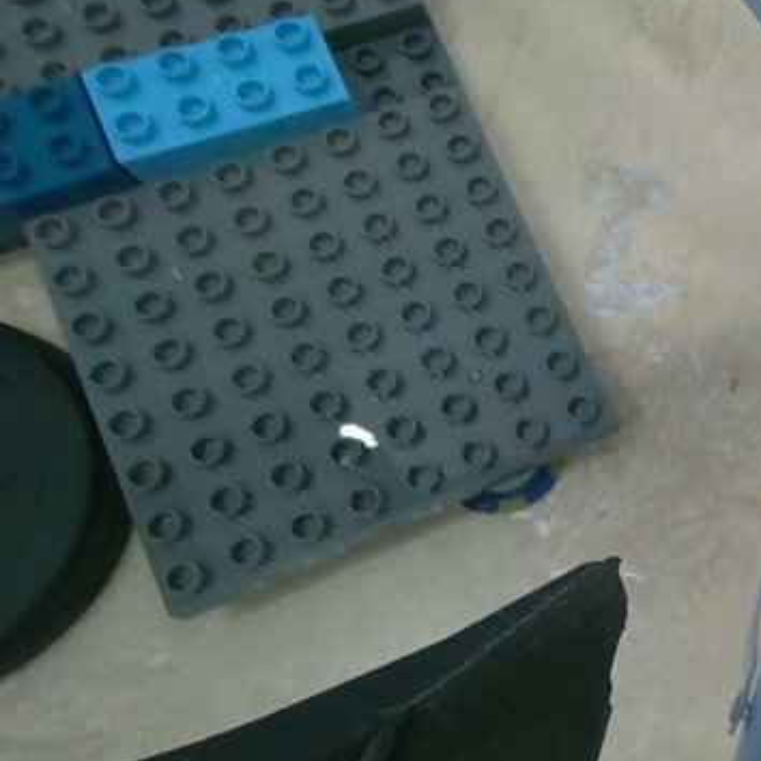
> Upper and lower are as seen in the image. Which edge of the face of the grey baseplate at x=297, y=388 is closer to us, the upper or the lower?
The lower edge.
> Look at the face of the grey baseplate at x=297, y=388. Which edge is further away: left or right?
The left edge.
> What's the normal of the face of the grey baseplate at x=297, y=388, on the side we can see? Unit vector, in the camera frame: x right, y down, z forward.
[-0.34, -0.31, -0.89]
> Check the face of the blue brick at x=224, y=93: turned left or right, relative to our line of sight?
Left.
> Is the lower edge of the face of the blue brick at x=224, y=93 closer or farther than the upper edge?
Closer.
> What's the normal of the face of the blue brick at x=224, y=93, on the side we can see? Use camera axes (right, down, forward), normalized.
[-0.31, -0.30, -0.90]
